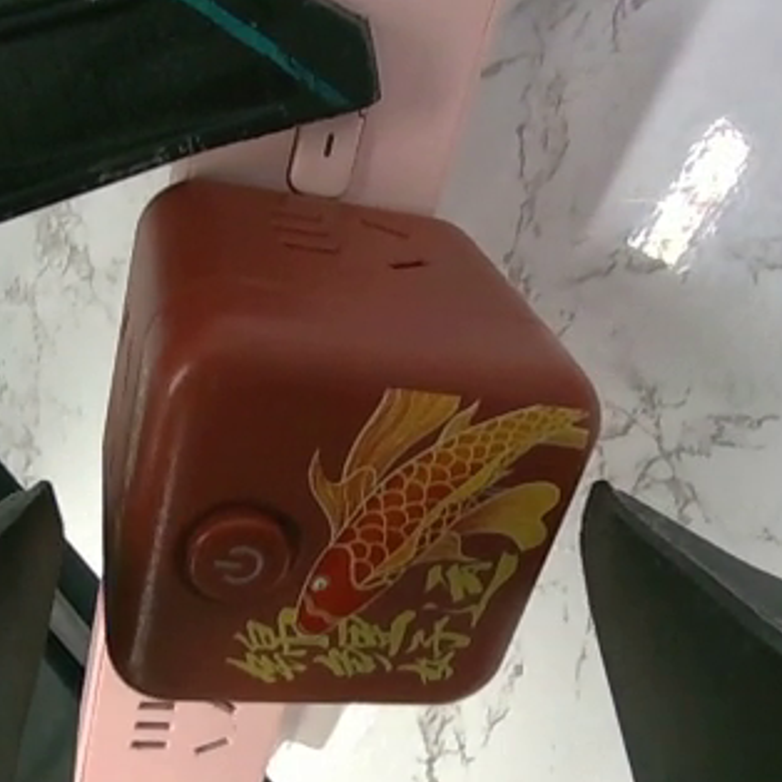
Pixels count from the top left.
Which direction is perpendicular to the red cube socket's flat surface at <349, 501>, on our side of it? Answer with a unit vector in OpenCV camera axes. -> (0.23, 0.46, -0.85)
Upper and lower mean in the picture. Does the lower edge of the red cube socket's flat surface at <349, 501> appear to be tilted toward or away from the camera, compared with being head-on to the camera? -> Away
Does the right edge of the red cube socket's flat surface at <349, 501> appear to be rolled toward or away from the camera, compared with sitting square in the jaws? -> Away
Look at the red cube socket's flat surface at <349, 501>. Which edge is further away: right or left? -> Right
